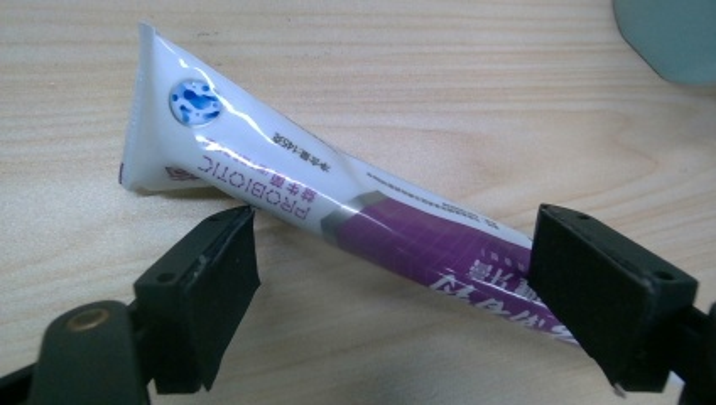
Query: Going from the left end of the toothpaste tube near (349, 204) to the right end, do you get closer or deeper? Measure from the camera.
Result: Deeper.
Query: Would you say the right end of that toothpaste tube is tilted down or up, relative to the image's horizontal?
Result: Down.
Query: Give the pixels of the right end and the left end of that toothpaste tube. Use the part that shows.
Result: (584, 312) and (107, 93)
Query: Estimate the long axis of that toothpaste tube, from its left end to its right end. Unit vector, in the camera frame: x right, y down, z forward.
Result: (0.90, 0.41, 0.15)
